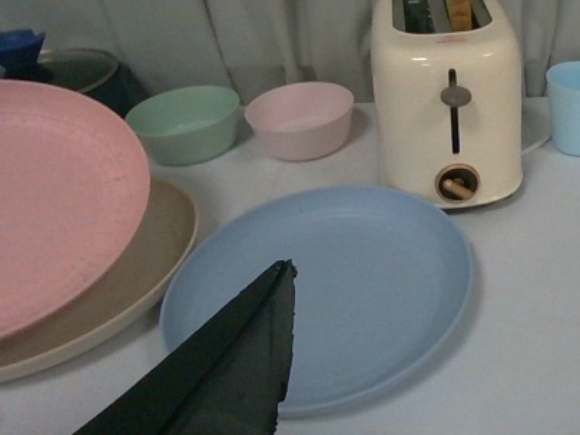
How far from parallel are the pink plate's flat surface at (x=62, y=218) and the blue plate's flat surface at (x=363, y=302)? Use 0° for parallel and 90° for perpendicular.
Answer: 27 degrees
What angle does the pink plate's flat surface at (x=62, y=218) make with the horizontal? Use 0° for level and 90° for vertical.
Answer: 25 degrees
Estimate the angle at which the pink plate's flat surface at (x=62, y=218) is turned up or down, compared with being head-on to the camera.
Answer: up by 29 degrees
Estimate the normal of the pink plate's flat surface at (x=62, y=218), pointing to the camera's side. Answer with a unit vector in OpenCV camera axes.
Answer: [-0.01, -0.46, -0.89]
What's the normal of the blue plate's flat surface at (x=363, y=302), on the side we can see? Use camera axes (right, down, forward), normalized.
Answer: [-0.21, -0.77, -0.60]
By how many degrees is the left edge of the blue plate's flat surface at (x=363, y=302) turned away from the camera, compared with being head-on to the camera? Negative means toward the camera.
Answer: 11
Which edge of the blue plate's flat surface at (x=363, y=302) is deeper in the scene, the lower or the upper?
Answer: upper
